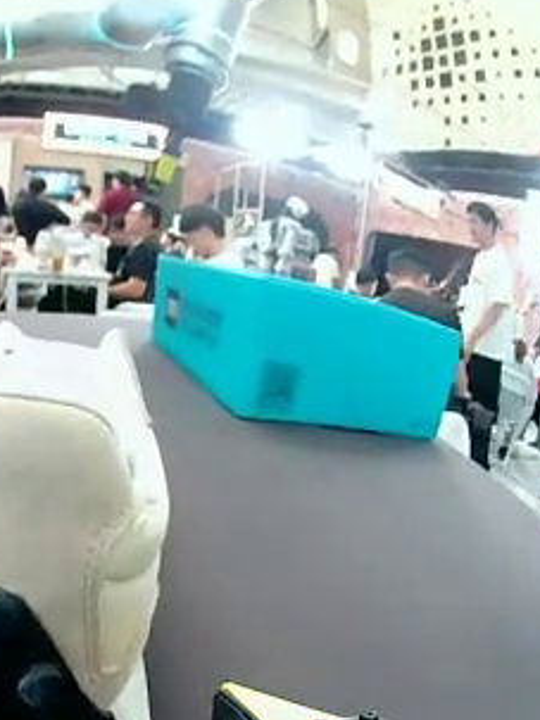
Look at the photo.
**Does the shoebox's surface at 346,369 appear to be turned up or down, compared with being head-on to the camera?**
down

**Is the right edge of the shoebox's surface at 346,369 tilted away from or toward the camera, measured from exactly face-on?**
away

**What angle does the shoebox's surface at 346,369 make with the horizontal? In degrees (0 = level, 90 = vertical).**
90°

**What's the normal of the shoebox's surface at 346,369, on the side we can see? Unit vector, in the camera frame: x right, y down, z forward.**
x=0.45, y=0.25, z=-0.86

